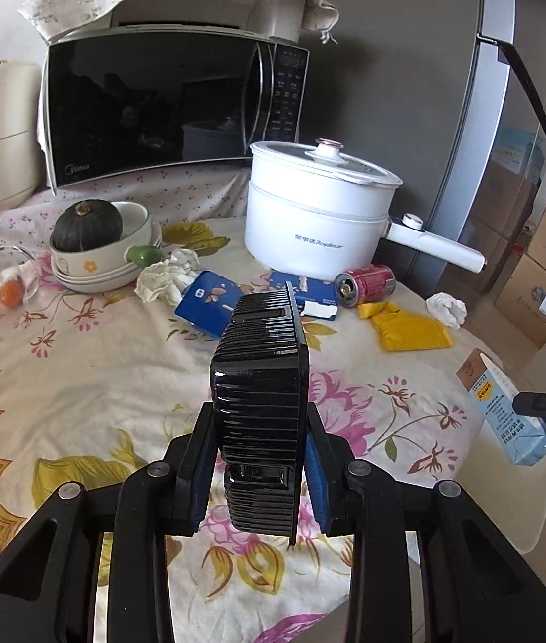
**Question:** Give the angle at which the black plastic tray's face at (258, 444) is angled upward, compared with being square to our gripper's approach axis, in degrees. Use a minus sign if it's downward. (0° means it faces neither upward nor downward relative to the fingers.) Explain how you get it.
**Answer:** Normal (right, down, forward): x=-0.16, y=0.28, z=-0.95
Fingers: x=-0.05, y=-0.23, z=0.97
Result: -4

